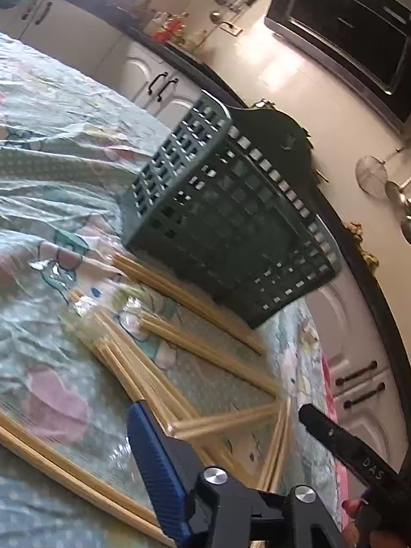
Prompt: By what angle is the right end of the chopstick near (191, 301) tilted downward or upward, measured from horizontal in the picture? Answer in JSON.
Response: {"direction": "down", "degrees": 30}

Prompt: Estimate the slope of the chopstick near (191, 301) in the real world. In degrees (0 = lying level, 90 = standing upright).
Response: 0 degrees

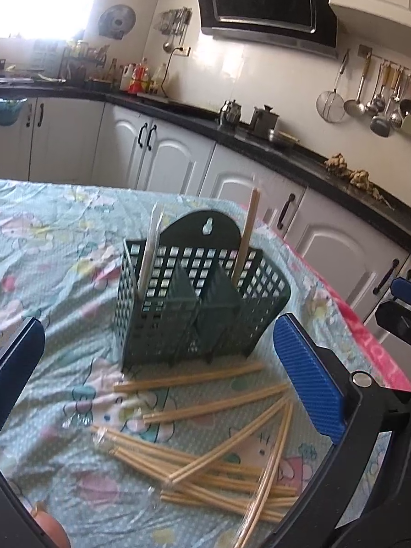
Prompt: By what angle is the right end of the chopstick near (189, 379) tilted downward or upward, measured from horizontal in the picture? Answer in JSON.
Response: {"direction": "up", "degrees": 8}

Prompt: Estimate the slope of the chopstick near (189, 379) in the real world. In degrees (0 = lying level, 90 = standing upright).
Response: 0 degrees

